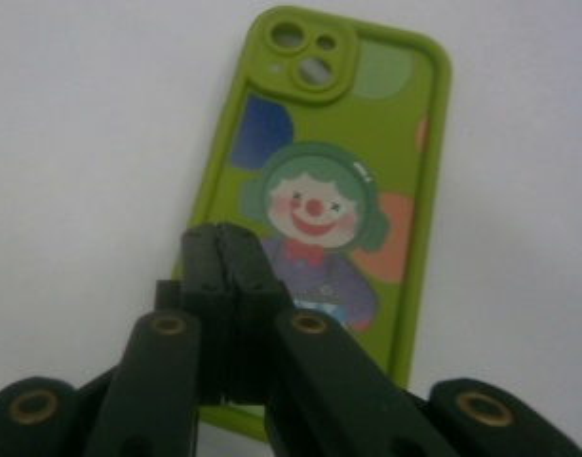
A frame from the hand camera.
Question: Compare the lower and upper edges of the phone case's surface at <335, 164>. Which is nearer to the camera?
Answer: The lower edge.

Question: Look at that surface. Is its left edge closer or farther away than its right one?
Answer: Closer.

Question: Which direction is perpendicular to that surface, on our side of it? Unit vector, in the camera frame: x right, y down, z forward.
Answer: [0.21, -0.28, -0.94]

